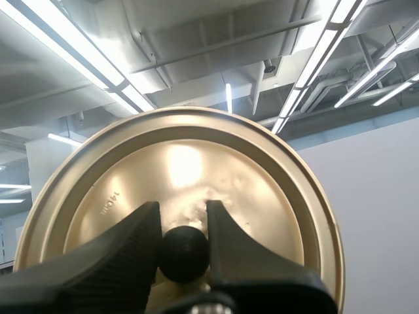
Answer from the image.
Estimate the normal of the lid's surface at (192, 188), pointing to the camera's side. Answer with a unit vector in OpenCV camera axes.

(0.05, -0.23, -0.97)

